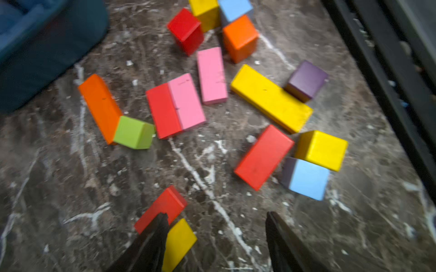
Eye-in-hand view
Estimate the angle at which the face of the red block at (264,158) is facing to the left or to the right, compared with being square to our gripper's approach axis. 9° left
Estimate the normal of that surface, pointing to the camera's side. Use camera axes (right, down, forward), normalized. (-0.10, -0.06, -0.99)
